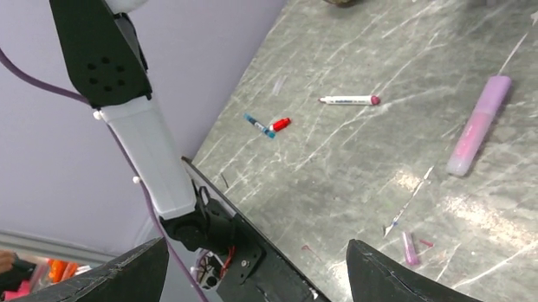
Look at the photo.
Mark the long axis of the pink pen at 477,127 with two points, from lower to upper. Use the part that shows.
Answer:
454,174 and 503,75
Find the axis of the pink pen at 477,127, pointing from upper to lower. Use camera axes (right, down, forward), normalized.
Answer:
(-0.42, 0.91, -0.07)
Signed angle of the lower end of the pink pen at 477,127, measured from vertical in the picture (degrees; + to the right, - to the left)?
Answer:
-26
